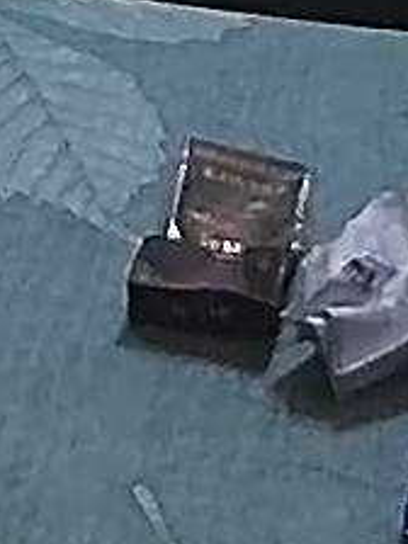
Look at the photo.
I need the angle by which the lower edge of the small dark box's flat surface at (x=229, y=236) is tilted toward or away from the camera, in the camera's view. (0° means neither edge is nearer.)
toward the camera by 49°
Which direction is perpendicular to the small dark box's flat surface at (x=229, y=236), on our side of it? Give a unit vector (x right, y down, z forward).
[0.11, -0.73, -0.67]
